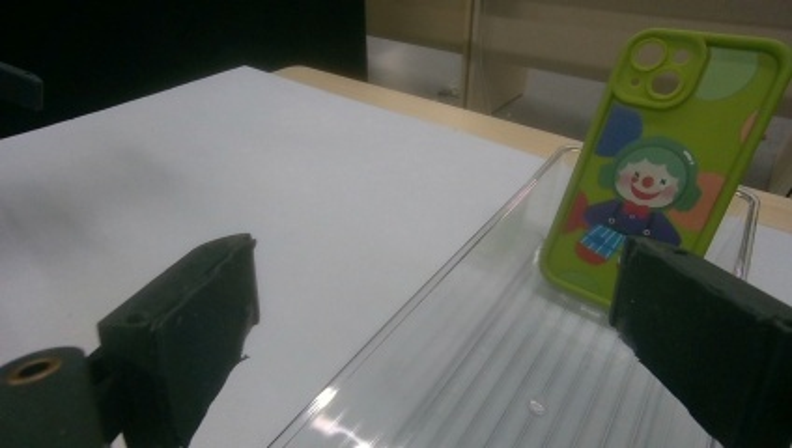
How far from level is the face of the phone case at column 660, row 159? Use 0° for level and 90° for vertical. 69 deg
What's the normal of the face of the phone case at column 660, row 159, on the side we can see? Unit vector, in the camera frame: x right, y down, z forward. [-0.57, 0.19, -0.80]
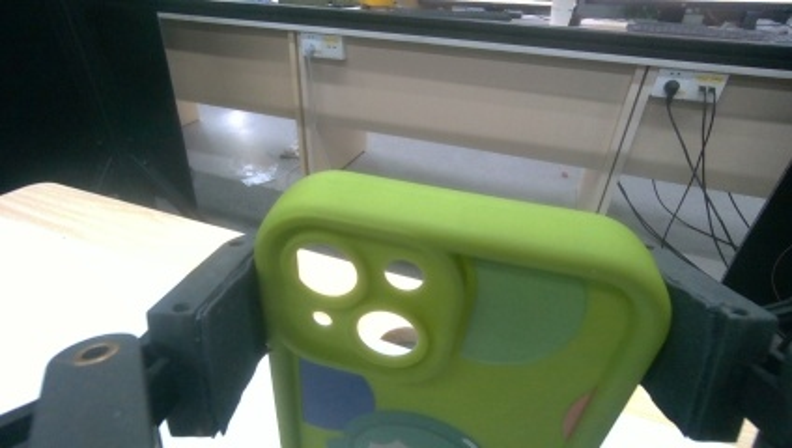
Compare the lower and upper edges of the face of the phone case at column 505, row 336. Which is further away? Lower
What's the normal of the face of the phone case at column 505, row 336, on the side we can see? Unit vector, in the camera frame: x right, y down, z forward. [-0.17, 0.41, -0.90]
